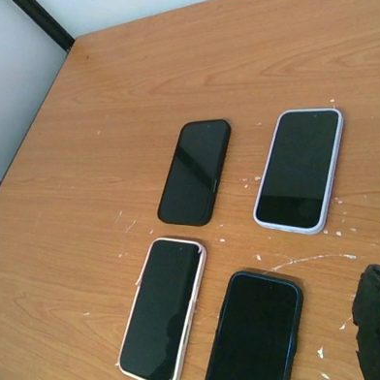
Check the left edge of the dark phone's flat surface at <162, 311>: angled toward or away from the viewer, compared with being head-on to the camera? away
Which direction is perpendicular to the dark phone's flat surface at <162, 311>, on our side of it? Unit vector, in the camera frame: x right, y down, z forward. (-0.48, -0.42, -0.77)
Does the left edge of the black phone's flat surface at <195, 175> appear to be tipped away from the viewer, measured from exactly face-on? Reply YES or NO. YES
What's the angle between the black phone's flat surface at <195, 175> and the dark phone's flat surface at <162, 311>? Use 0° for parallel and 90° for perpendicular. 0 degrees
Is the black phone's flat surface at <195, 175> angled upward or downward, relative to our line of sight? up
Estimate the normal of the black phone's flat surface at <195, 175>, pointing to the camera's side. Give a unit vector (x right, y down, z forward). (-0.48, -0.42, -0.77)
